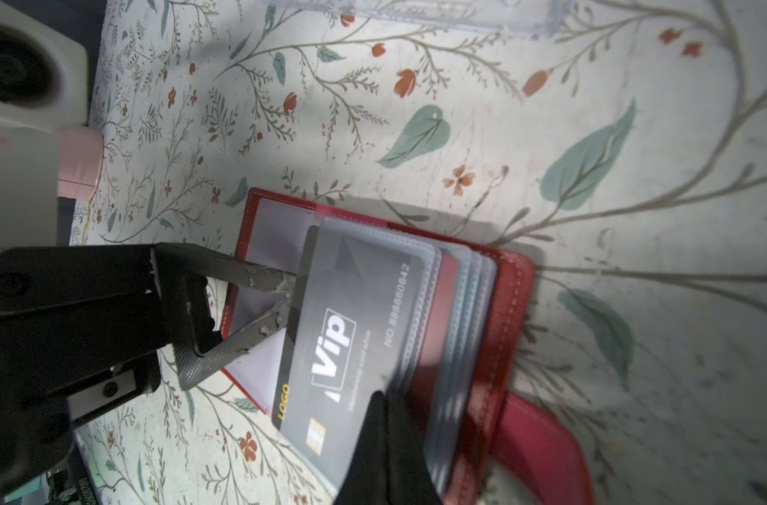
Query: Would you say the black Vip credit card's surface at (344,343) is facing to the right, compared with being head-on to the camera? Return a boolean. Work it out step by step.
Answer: Normal (right, down, forward): [-0.50, -0.09, -0.86]
Result: false
